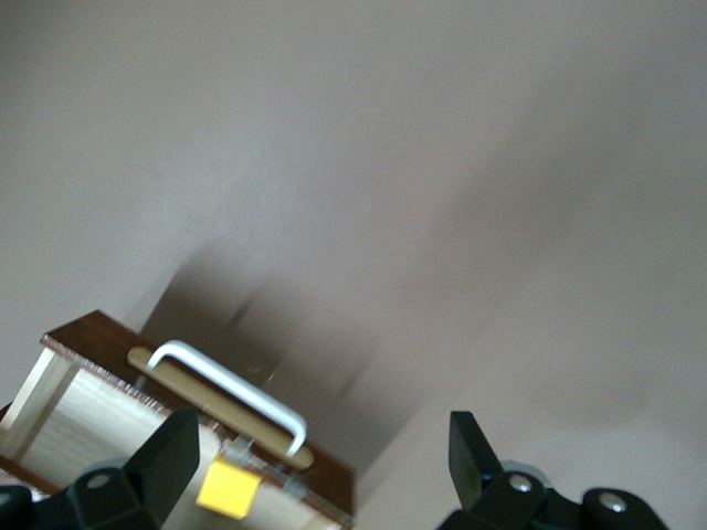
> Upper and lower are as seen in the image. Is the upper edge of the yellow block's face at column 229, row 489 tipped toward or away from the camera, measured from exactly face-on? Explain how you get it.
Normal (right, down, forward): x=-0.05, y=0.24, z=-0.97
Result: Toward the camera
